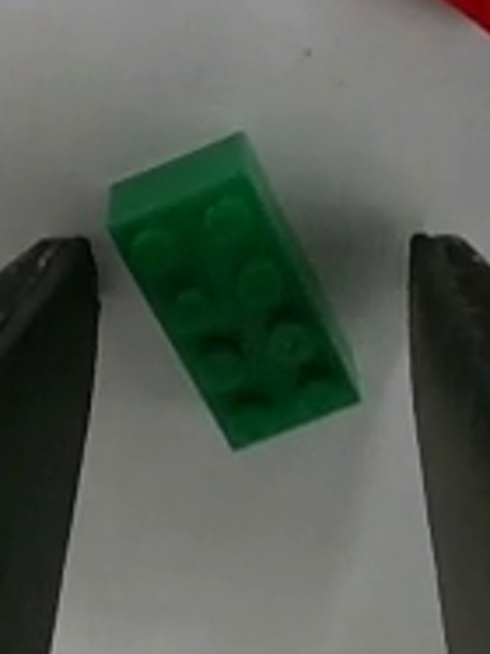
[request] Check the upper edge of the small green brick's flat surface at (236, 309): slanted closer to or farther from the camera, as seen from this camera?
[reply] Closer.
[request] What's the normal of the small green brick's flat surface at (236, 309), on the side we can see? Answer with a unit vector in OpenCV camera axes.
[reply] [0.09, 0.50, -0.86]
